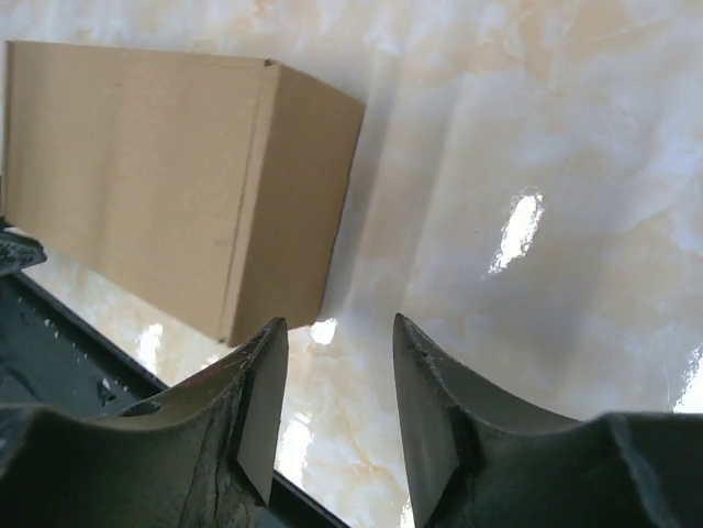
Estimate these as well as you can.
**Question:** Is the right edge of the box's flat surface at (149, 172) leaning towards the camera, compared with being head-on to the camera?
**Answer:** yes

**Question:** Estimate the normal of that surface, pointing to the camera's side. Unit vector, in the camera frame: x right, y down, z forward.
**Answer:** x=-0.54, y=0.09, z=-0.84

